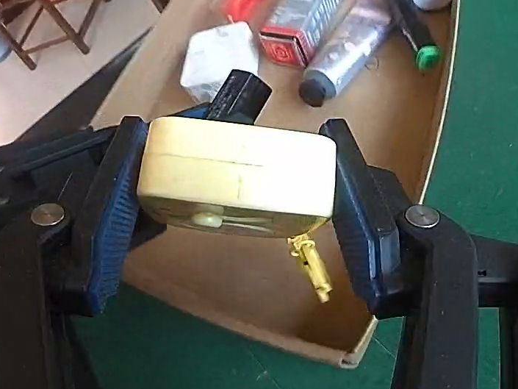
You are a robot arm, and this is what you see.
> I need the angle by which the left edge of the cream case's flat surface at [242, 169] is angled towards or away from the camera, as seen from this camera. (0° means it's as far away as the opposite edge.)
3° towards
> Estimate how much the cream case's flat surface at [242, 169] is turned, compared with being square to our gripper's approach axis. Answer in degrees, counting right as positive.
3
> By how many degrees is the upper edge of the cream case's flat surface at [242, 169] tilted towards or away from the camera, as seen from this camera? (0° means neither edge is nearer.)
12° away
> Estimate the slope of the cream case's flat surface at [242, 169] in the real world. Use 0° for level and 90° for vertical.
31°
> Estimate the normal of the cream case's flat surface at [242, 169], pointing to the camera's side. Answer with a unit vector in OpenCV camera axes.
(0.09, -0.15, -0.98)
